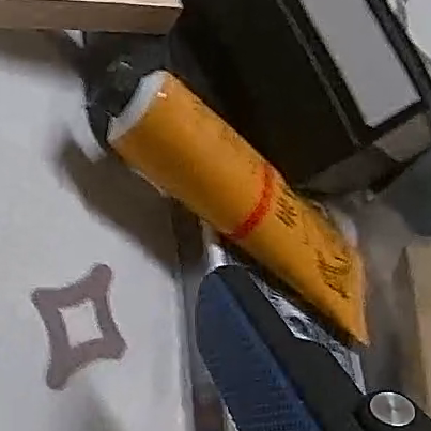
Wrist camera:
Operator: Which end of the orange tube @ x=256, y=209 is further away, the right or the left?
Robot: right
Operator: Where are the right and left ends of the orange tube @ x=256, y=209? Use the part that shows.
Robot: x=379, y=323 and x=128, y=98
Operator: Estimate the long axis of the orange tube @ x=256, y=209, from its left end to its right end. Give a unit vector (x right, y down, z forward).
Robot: (0.69, 0.58, 0.44)
